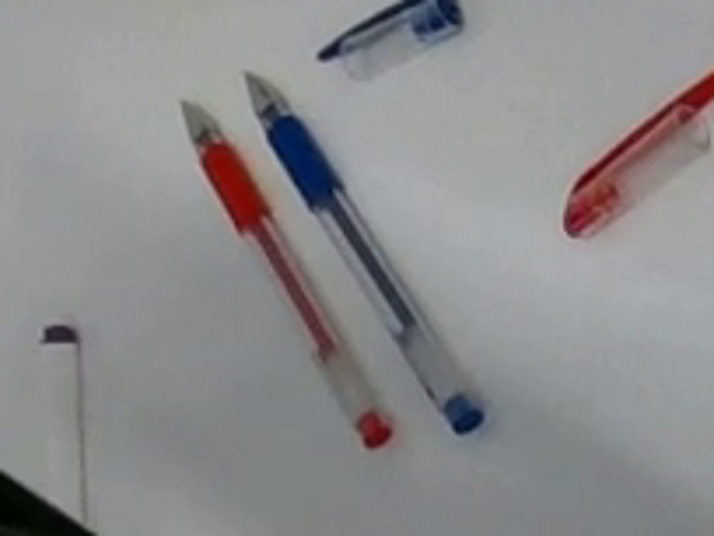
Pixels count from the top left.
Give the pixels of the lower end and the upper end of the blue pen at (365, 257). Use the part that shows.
(473, 430) and (249, 73)
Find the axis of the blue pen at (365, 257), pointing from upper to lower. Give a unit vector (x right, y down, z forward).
(0.47, 0.70, -0.53)
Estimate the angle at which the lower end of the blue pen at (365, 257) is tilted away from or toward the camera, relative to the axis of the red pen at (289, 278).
toward the camera by 2 deg
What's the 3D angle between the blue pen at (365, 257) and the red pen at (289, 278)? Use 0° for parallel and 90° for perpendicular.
2 deg
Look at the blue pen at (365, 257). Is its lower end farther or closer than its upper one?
closer
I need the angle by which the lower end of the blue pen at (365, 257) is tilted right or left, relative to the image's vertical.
right by 32 deg
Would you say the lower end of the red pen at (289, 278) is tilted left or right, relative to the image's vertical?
right
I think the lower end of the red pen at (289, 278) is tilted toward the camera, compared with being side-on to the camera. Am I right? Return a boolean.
true
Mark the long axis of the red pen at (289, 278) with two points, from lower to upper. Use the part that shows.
(385, 443) and (186, 101)
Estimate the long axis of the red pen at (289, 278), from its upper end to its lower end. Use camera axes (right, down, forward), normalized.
(0.47, 0.72, -0.51)
